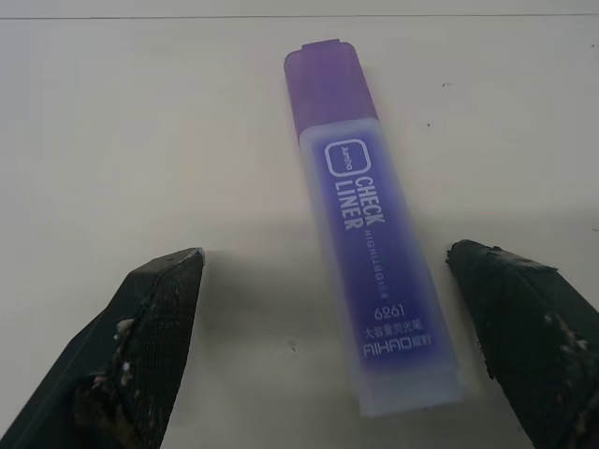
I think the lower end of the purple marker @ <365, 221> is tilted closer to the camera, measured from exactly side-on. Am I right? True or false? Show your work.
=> Ends: lower <414, 408>; upper <316, 41>
Axis, upper to lower (right, down, forward): (0.17, 0.90, -0.40)
Result: True
